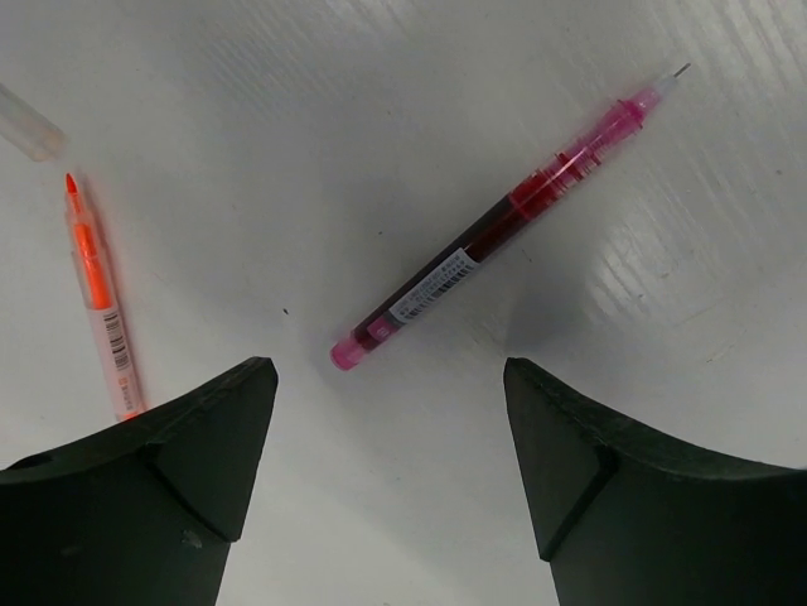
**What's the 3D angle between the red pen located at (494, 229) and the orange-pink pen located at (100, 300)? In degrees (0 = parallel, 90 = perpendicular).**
38°.

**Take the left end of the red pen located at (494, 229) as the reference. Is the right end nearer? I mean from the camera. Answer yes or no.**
Yes.

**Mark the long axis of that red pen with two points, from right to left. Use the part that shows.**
(690, 65) and (334, 363)

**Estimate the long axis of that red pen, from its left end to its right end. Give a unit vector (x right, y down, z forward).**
[0.69, -0.58, -0.43]

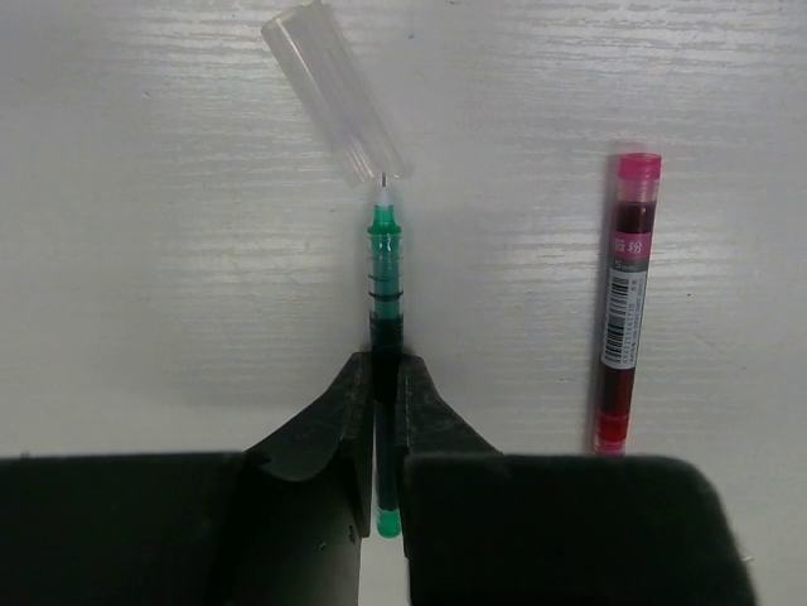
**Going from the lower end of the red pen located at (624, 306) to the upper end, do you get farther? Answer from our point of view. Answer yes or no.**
No.

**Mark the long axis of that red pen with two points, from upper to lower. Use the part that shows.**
(639, 153) and (608, 455)

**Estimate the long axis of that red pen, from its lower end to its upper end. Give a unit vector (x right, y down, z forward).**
[-0.09, -0.91, -0.40]

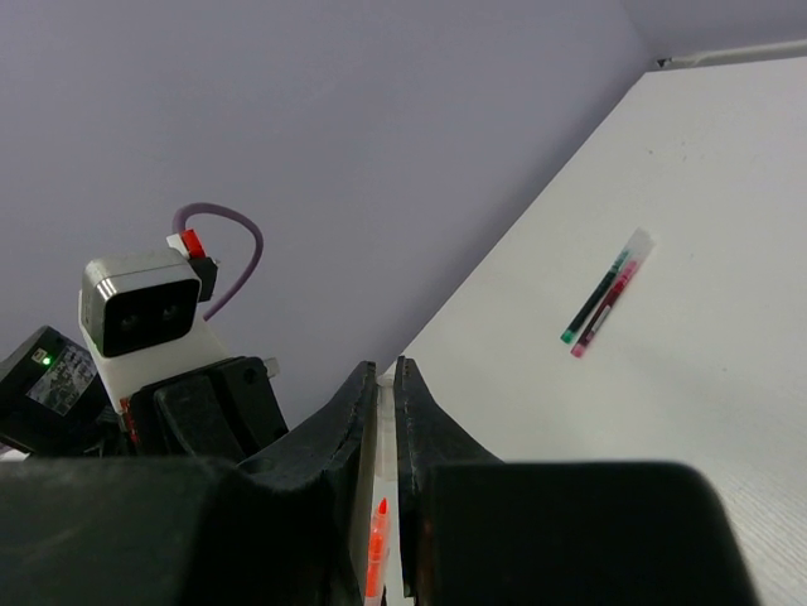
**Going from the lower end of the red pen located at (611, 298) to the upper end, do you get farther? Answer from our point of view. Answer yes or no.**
Yes.

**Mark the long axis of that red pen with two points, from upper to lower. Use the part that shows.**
(649, 238) and (574, 356)

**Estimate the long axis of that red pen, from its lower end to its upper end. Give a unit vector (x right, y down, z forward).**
[0.58, -0.81, 0.13]

